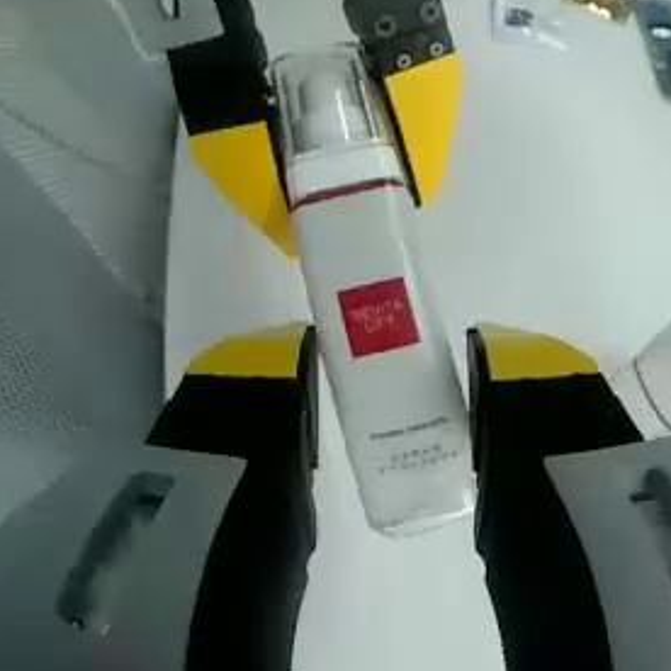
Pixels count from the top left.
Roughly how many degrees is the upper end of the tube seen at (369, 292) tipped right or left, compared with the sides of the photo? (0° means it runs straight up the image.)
14° left
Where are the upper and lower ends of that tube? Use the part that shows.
(314, 51) and (434, 526)
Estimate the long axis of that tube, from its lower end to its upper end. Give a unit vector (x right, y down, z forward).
(-0.22, -0.98, 0.01)
